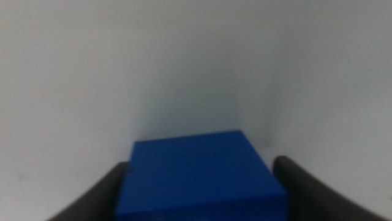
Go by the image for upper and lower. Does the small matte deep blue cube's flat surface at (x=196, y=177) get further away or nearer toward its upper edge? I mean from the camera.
further away
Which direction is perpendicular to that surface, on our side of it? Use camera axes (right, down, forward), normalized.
(0.01, -0.93, -0.36)
